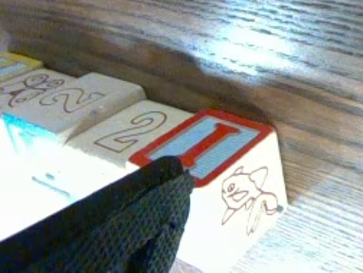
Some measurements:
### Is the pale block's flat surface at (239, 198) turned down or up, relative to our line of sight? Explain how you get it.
Normal (right, down, forward): x=0.65, y=0.30, z=-0.69
Result: Down.

